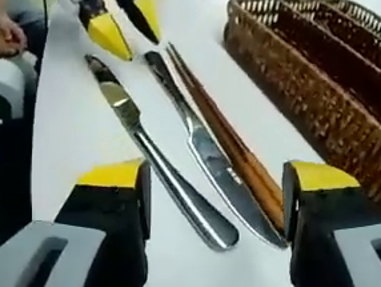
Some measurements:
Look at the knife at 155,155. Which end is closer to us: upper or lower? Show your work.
Ends: upper 91,53; lower 229,249
Axis, lower to upper (right, down, forward): [-0.55, -0.67, 0.50]
Result: lower
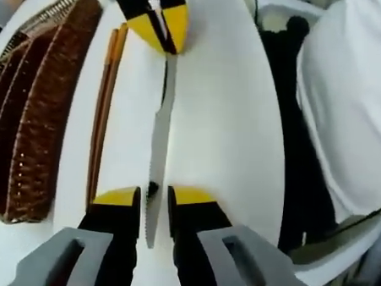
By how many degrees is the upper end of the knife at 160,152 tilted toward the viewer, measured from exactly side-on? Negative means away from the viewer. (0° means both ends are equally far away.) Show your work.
Ends: upper 171,55; lower 145,247
Axis, lower to upper (right, down, forward): [0.08, -0.97, 0.22]
Result: -12
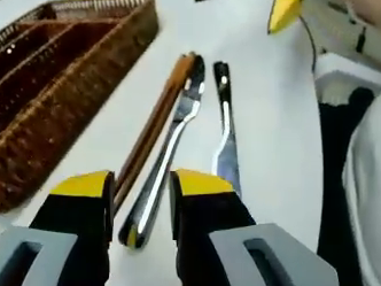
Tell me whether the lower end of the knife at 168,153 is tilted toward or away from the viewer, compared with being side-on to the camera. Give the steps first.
Ends: lower 125,246; upper 203,57
Axis, upper to lower (right, down, forward): [-0.25, 0.76, -0.60]
Result: toward
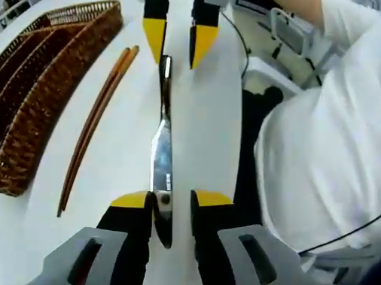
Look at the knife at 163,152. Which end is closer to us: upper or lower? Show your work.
Ends: upper 166,55; lower 160,247
Axis, lower to upper (right, down, forward): [-0.04, -0.94, 0.35]
Result: lower
